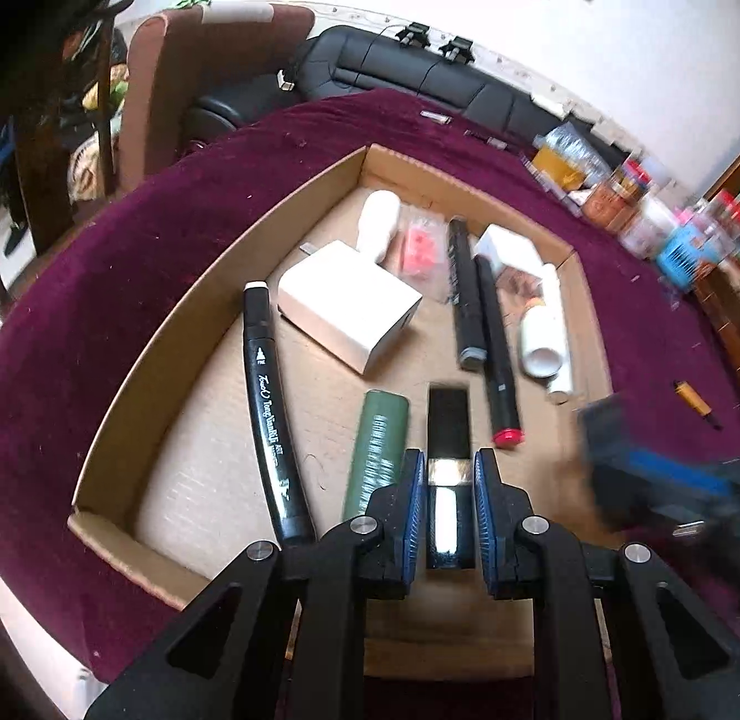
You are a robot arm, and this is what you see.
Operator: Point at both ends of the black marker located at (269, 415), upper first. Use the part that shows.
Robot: (255, 282) and (301, 544)
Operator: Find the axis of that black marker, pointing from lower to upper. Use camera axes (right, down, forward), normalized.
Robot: [-0.27, -0.84, 0.47]
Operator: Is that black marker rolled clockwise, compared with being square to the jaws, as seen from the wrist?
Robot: no
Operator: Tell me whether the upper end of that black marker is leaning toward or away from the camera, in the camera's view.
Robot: away
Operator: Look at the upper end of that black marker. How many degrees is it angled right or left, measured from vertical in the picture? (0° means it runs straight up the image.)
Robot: 10 degrees left
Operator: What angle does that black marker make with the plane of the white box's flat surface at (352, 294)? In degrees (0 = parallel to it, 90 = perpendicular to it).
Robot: 1 degree
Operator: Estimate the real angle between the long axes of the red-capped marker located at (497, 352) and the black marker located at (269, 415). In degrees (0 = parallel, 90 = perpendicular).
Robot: 22 degrees
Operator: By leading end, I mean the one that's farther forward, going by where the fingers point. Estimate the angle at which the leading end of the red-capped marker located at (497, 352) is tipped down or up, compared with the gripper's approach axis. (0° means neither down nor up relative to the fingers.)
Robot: 42 degrees up
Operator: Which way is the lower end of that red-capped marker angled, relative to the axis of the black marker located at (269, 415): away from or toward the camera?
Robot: toward
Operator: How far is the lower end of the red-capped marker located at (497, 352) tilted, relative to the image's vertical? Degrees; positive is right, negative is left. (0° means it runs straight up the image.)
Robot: 8
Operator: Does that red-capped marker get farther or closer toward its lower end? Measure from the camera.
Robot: closer
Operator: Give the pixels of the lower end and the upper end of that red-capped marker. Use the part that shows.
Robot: (508, 450) and (482, 254)
